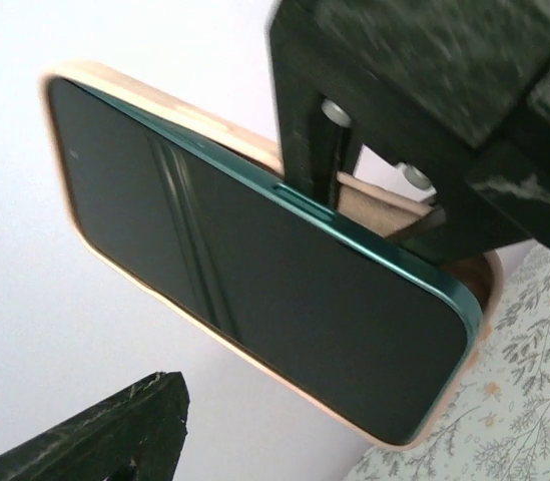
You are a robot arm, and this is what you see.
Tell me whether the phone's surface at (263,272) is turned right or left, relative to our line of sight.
Left.
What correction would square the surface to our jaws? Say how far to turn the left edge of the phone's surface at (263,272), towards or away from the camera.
Turn it towards the camera by 26°.
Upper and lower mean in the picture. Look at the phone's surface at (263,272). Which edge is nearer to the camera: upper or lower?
Upper.
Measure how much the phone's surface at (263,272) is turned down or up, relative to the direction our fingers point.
Down by 6°.
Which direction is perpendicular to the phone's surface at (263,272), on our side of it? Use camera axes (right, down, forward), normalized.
[-0.62, 0.47, -0.62]
